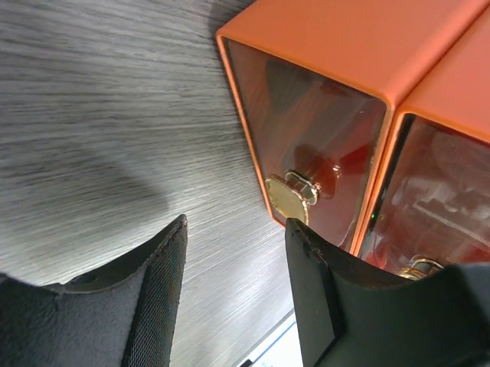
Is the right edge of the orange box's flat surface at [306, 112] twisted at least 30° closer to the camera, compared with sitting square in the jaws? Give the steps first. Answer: Normal (right, down, forward): (-0.71, 0.65, -0.26)
Line between the fingertips: (1.00, 0.00, 0.01)
Result: yes
